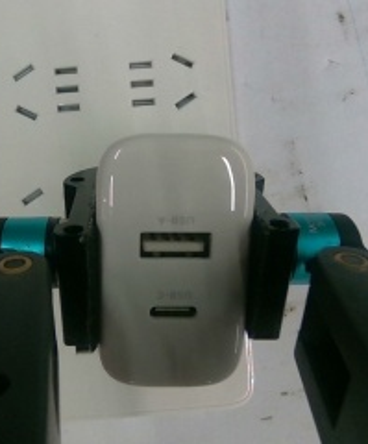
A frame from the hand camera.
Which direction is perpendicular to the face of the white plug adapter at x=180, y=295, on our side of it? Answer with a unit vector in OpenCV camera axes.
(0.11, 0.17, -0.98)
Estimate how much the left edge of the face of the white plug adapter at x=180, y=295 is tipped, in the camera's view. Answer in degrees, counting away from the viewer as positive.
-6
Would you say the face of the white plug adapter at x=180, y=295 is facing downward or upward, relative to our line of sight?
Down
